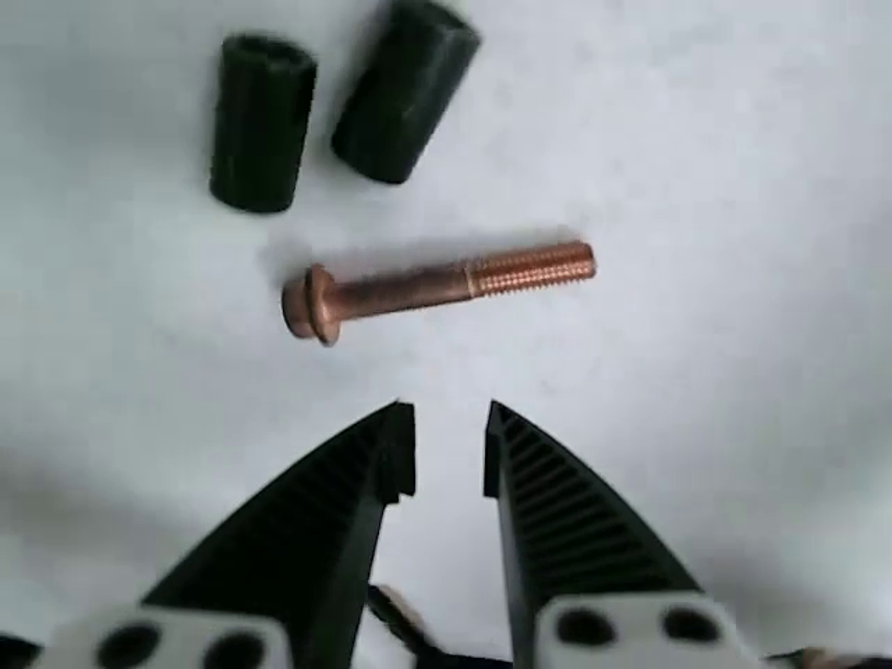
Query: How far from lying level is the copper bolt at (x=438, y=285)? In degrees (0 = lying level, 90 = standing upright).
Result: 5 degrees.
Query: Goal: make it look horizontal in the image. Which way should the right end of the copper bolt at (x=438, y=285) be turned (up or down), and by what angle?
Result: Turn it down by 10 degrees.
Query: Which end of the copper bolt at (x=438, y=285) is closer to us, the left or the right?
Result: Right.
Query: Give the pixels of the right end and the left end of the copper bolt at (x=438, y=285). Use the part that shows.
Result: (x=594, y=257) and (x=283, y=312)
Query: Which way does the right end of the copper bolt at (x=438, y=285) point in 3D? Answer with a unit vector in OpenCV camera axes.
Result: x=0.98, y=-0.16, z=-0.14
